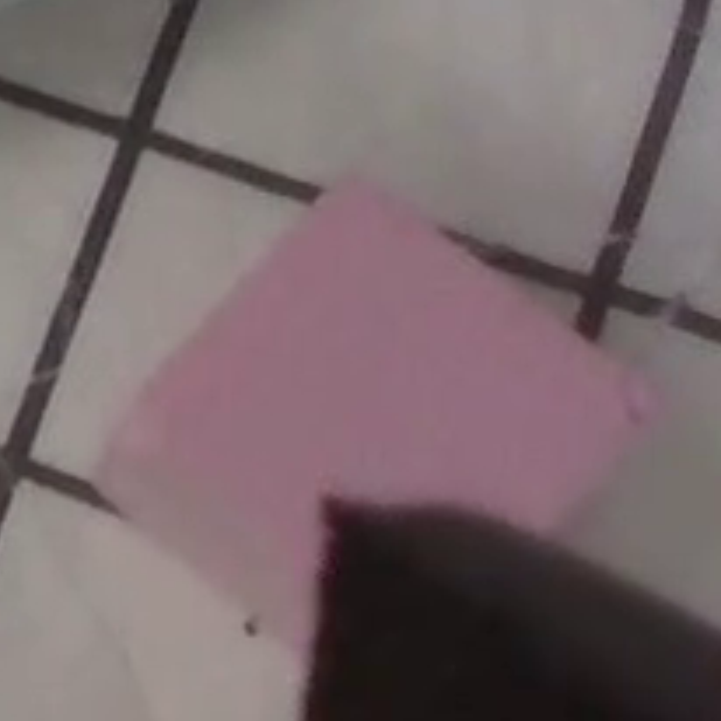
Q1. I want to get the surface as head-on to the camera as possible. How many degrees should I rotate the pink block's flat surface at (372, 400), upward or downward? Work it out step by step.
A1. Normal (right, down, forward): [0.14, -0.21, -0.97]
Result: Turn it 11 deg downward.

